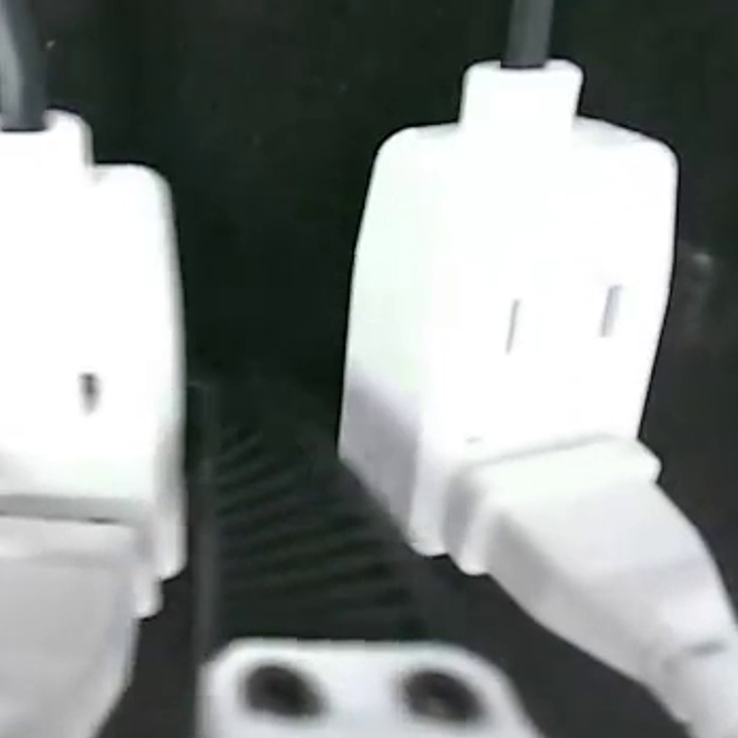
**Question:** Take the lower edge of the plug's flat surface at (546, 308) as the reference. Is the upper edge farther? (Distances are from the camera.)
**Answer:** no

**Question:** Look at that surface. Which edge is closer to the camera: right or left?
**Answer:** left

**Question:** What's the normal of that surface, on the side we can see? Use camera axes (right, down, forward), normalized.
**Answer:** [0.33, 0.47, -0.82]

